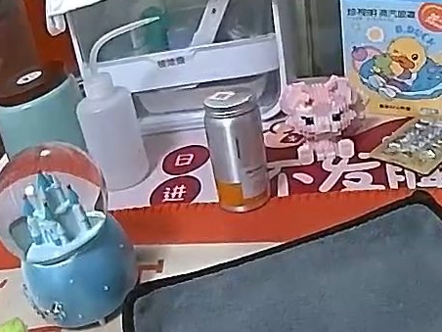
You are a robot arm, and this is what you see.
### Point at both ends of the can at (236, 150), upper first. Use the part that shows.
(229, 90) and (245, 211)

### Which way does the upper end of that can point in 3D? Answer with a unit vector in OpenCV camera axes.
(-0.15, -0.91, -0.40)

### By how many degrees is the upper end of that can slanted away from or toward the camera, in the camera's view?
Toward by 22°.

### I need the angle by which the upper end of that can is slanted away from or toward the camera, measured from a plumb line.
Away by 7°.

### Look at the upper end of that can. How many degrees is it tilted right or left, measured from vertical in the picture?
Left by 8°.

